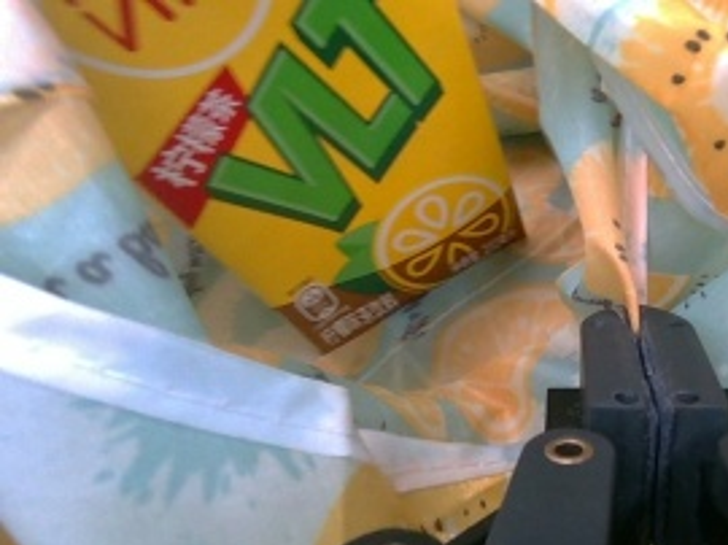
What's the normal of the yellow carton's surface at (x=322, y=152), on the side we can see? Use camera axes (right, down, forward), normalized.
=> (0.33, 0.64, -0.70)
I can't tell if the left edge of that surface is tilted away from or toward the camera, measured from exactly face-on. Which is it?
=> toward
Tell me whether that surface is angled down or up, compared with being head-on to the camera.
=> down
